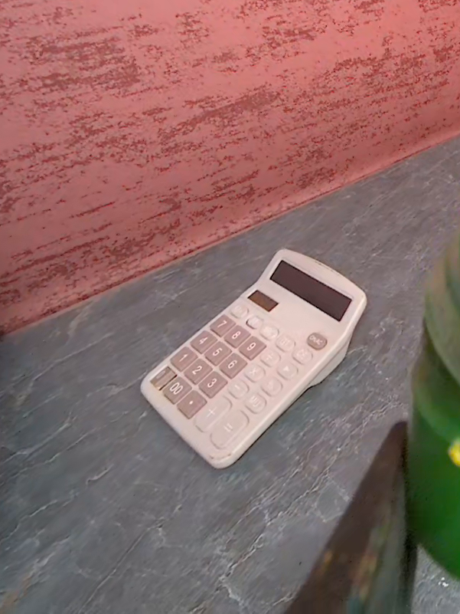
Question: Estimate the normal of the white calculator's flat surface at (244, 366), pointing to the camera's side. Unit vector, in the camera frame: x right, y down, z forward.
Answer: (-0.40, -0.67, -0.63)

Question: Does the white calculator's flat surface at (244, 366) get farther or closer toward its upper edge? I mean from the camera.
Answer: Farther

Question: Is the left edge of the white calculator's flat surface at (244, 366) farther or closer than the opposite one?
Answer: Farther

